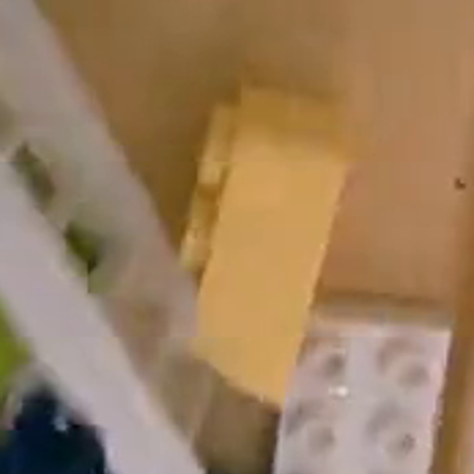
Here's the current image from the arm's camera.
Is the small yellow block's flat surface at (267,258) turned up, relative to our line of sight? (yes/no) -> No.
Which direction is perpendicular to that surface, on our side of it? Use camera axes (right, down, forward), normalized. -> (-0.05, 0.41, -0.91)
